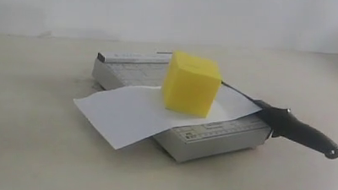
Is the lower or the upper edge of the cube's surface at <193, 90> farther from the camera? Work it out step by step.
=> Normal (right, down, forward): (0.11, 0.46, -0.88)
Result: the lower edge
